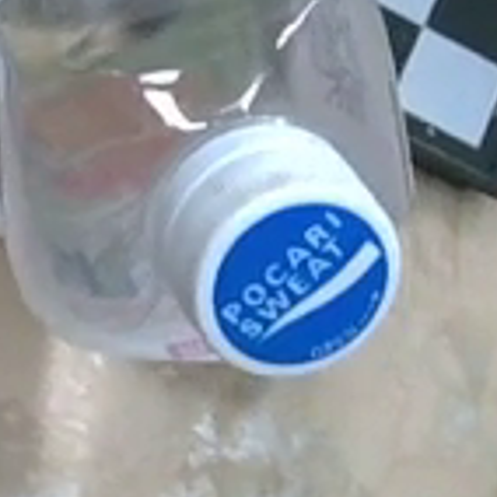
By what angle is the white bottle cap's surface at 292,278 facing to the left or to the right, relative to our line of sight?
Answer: Right by 20°
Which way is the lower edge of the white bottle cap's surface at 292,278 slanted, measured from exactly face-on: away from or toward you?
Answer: Away
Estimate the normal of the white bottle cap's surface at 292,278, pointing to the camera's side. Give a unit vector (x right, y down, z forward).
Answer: x=0.29, y=0.40, z=-0.87
